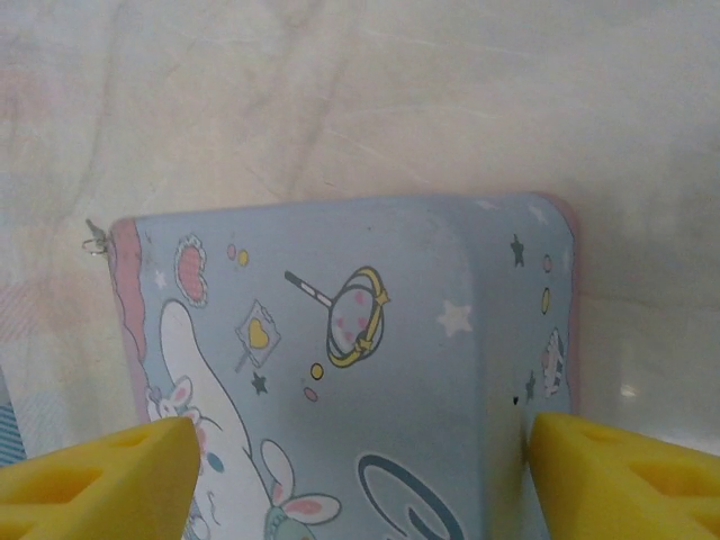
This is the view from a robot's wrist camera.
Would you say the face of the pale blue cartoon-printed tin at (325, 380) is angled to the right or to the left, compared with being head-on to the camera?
to the left
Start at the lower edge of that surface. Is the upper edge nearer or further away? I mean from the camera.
nearer
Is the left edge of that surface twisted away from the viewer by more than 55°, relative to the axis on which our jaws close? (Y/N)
N
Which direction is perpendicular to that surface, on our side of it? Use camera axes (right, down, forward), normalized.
[-0.60, 0.16, -0.78]
